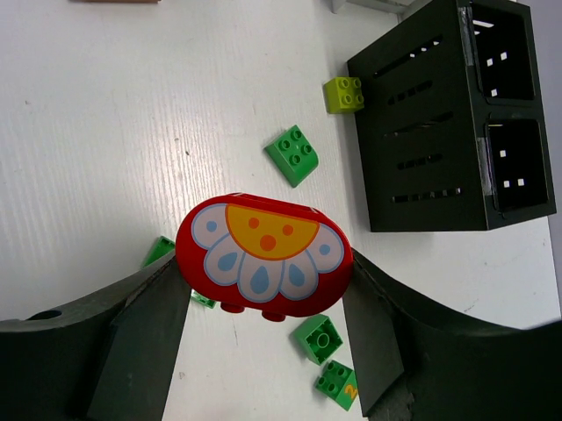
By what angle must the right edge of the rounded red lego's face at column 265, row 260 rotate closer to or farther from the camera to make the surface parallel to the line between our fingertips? turn it farther from the camera by 2°
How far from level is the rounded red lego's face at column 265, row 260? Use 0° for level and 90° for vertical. 31°
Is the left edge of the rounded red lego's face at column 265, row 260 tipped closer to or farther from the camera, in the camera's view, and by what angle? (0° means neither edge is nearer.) farther by 4°
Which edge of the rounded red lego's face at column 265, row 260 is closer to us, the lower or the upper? upper
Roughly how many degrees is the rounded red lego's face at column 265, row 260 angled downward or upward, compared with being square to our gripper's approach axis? up by 45°
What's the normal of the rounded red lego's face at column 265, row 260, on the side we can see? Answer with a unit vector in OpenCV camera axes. (-0.03, 0.09, -1.00)
